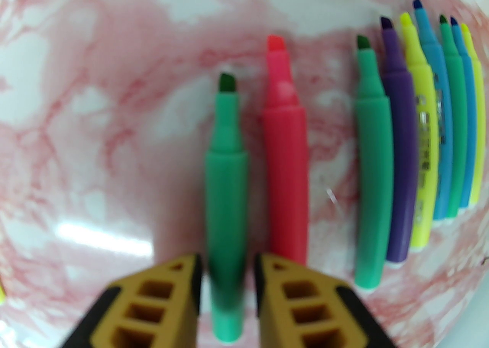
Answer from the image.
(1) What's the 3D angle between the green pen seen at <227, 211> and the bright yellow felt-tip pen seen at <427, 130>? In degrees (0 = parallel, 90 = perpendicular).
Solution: 10 deg
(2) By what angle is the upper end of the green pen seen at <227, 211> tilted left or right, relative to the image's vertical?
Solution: 0 deg
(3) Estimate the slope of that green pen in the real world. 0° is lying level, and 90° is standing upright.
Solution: 2 deg
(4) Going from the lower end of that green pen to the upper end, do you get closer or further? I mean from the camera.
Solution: Closer
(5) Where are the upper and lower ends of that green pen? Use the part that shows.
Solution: <227, 73> and <226, 343>
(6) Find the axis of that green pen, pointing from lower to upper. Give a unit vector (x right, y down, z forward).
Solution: [0.01, -0.98, -0.21]
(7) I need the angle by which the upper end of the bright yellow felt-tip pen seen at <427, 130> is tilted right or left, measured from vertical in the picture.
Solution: Left by 4 deg
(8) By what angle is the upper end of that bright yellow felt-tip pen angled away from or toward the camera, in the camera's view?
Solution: Toward the camera by 10 deg
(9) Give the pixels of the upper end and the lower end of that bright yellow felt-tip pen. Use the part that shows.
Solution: <405, 12> and <419, 249>
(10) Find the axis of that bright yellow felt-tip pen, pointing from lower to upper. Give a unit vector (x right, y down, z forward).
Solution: [-0.15, -0.96, -0.23]
